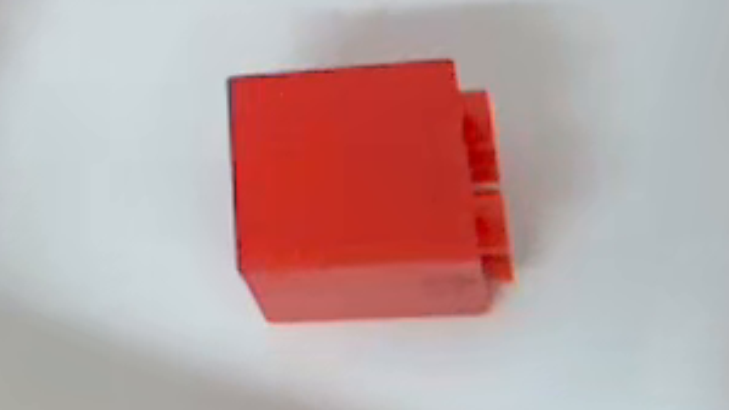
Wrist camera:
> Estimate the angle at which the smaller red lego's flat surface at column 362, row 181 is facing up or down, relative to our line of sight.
18° up.
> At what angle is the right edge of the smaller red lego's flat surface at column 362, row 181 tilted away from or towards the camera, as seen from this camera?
8° towards.
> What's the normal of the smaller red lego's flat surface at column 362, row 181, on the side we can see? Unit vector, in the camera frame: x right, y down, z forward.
(-0.13, -0.30, -0.95)
